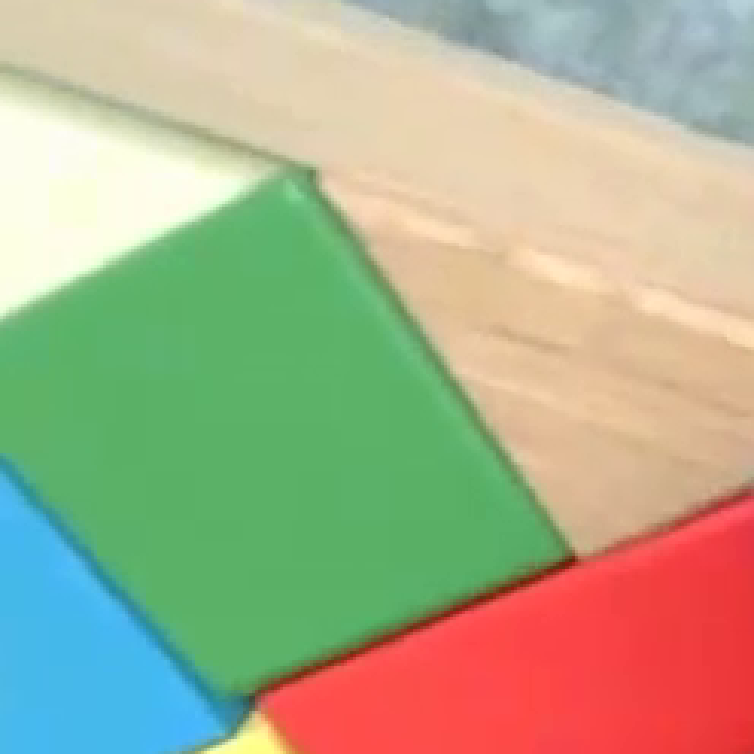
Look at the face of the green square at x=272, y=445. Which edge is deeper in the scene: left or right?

the left edge

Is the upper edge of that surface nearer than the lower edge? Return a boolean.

true

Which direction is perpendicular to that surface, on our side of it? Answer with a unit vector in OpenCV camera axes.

[-0.39, 0.39, -0.83]

